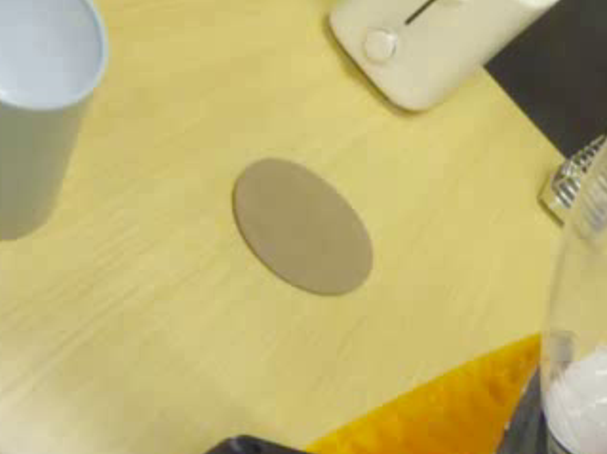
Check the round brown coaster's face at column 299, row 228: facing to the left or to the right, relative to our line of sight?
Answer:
To the right
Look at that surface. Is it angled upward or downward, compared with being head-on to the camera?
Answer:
Upward
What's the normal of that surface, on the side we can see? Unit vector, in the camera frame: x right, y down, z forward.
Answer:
(0.52, -0.52, -0.68)
